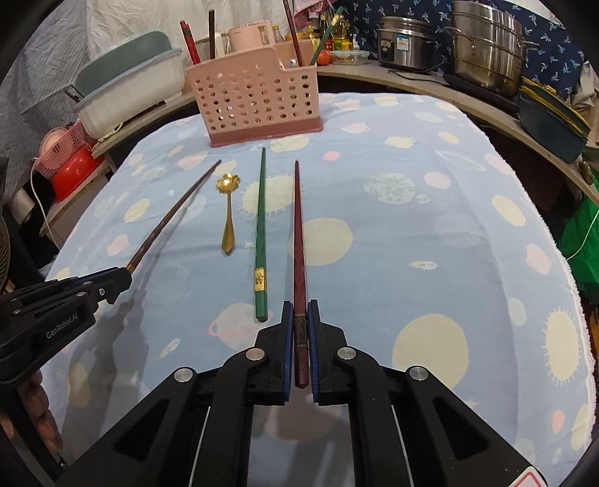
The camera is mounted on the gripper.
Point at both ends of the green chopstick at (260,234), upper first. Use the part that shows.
(264,147) and (261,322)
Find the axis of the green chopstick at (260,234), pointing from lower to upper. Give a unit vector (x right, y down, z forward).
x=-0.10, y=-0.74, z=0.67
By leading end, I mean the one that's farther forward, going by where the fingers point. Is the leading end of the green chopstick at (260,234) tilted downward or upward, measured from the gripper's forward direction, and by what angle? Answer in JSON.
{"direction": "up", "degrees": 35}
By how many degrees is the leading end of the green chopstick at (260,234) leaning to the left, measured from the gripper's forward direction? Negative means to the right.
8
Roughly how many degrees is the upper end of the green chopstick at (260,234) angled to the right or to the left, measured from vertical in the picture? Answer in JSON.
{"direction": "right", "degrees": 1}
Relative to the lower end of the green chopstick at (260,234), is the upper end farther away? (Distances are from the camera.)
yes
